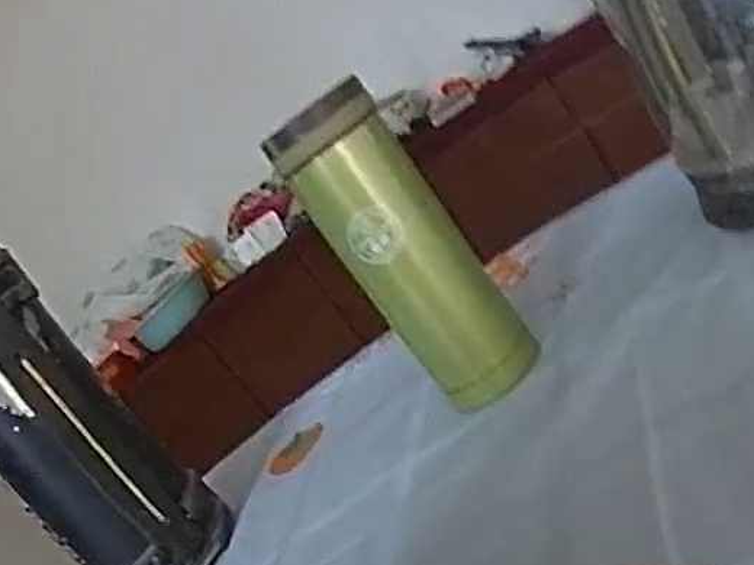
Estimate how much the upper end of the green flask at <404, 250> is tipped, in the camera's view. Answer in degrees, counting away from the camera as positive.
-10
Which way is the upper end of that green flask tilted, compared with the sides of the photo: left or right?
left
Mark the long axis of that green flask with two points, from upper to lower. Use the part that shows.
<306, 108> and <508, 390>
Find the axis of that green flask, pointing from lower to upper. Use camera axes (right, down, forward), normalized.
(-0.61, -0.77, -0.18)
